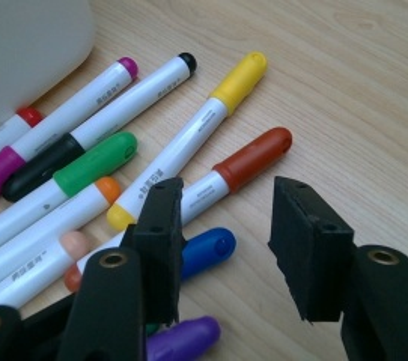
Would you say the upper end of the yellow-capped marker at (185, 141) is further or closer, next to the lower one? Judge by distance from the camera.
Further.

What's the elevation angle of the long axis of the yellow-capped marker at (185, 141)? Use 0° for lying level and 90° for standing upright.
0°.

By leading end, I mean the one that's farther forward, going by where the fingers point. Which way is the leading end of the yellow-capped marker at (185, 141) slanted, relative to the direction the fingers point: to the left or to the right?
Right.

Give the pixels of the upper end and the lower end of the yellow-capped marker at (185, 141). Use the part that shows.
(264, 56) and (110, 224)

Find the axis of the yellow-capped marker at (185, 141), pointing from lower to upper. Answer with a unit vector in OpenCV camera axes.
[0.61, -0.72, 0.33]

